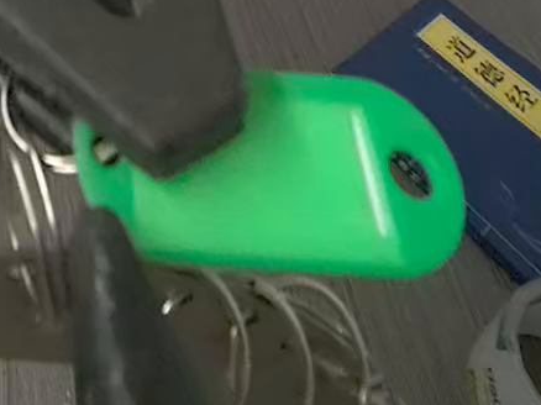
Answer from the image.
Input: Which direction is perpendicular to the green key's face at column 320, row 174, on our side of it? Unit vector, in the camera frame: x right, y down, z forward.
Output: x=0.36, y=-0.27, z=-0.90
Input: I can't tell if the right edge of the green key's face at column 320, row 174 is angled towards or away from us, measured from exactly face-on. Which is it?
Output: away
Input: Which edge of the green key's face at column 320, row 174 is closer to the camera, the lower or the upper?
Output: lower
